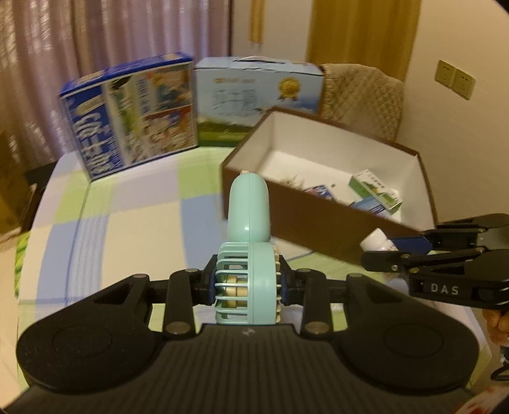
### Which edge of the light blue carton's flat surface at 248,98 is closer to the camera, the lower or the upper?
the upper edge

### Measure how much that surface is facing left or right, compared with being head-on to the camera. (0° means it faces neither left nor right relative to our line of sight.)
1 deg left

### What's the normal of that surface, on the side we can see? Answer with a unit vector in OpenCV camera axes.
x=0.01, y=0.74, z=-0.67

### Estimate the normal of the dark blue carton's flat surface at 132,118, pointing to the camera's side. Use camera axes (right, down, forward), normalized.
x=0.51, y=0.67, z=-0.55

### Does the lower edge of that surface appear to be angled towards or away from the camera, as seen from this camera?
away from the camera

